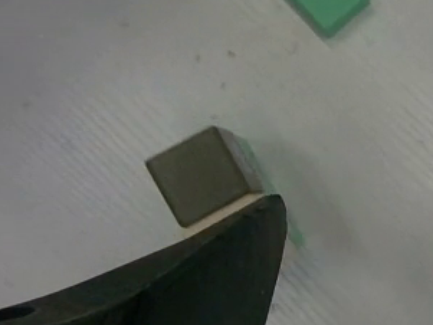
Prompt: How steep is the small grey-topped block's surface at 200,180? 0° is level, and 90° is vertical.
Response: 1 deg.

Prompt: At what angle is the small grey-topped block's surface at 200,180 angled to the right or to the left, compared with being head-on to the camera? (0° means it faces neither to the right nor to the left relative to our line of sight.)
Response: 15 deg left.

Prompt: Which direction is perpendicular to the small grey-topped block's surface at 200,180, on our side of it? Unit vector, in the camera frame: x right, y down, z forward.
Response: [-0.24, -0.06, -0.97]

